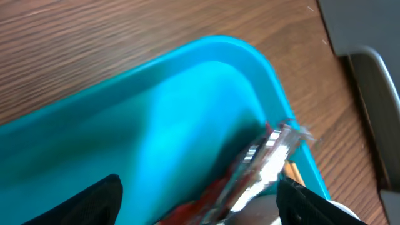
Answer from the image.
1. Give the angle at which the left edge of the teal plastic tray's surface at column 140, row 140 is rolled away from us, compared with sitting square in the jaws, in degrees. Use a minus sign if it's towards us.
-20
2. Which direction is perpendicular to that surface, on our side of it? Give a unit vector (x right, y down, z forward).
[0.33, -0.02, -0.94]
